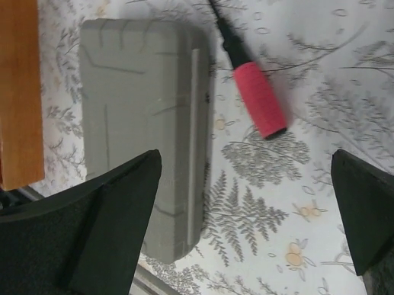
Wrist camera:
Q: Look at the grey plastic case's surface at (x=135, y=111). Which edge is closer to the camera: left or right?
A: right
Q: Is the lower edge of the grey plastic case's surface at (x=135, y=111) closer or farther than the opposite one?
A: farther
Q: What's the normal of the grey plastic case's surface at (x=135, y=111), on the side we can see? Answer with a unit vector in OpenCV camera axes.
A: x=-0.64, y=0.23, z=-0.74
